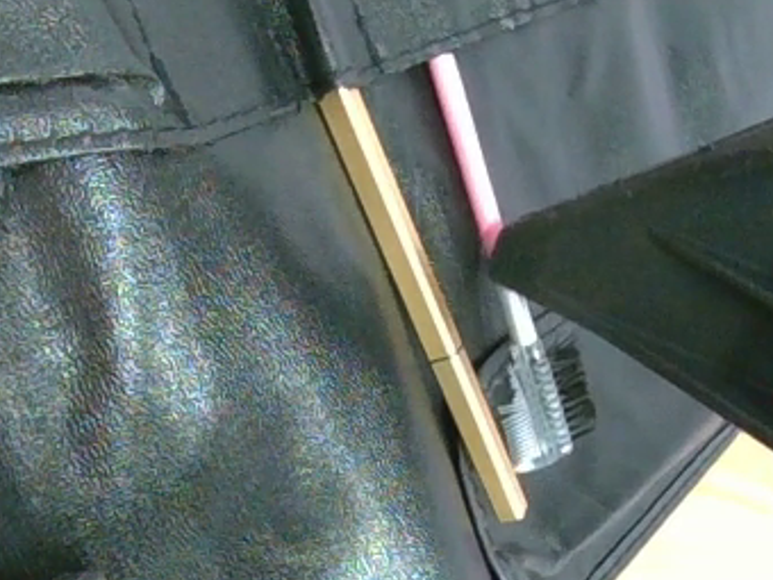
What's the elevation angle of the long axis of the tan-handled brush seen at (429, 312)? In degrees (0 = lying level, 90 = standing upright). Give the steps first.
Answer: Ends: lower (517, 521); upper (335, 91)
Axis, upper to lower (right, down, forward): x=0.40, y=0.90, z=0.19
Up: x=0.69, y=-0.12, z=-0.72
Result: 2 deg
